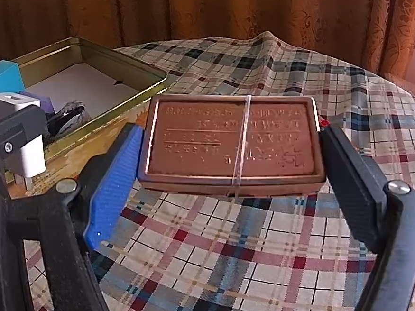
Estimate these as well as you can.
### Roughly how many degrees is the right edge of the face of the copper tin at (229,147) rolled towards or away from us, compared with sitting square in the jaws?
0 degrees

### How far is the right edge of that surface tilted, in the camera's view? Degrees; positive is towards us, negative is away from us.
0

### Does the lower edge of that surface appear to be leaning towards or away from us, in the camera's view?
towards us

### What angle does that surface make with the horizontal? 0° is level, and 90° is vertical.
21 degrees

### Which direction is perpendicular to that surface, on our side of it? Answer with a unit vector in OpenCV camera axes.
x=-0.07, y=-0.41, z=-0.91

